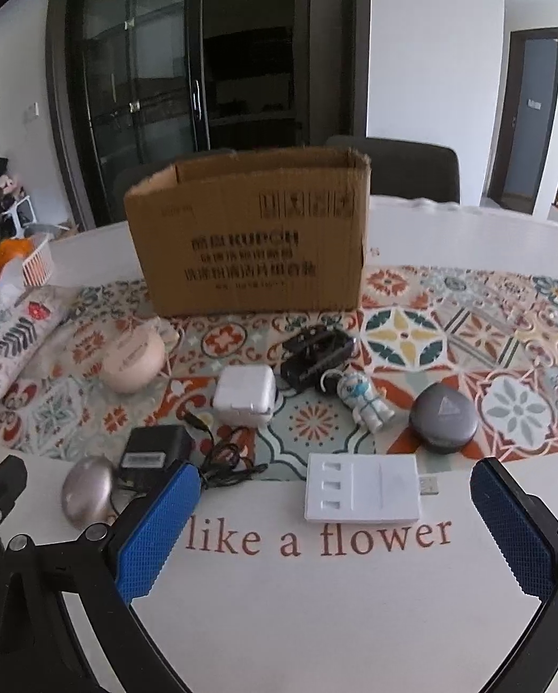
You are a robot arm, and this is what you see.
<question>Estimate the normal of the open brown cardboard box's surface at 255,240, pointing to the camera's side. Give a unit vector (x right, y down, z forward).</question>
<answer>x=-0.09, y=0.69, z=-0.72</answer>
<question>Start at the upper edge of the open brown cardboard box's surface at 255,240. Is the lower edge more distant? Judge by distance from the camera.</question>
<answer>Yes.</answer>
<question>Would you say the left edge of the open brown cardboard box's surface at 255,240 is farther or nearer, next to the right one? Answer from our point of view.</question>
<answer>Farther.</answer>
